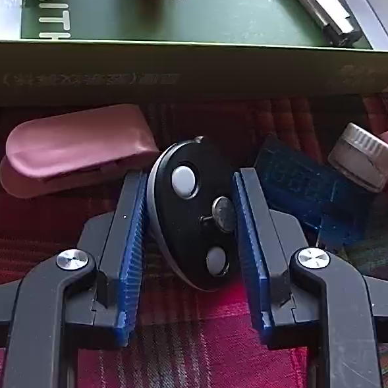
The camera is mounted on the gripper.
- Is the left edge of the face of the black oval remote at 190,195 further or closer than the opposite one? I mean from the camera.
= closer
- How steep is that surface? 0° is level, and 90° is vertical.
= 23°
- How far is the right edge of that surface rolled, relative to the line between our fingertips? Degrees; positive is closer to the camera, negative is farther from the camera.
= -38
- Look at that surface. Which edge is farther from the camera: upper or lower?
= the upper edge
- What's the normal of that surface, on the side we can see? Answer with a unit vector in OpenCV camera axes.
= [0.64, -0.12, -0.76]
